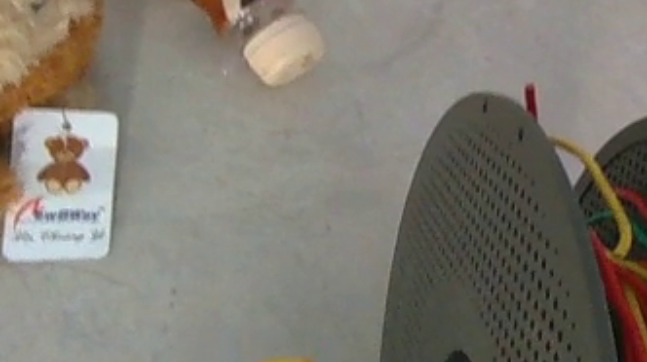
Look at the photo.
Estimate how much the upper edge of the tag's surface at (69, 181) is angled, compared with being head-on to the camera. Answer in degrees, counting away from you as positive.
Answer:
2
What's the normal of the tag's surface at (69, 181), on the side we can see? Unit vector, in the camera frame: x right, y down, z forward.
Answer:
x=0.17, y=-0.03, z=-0.98
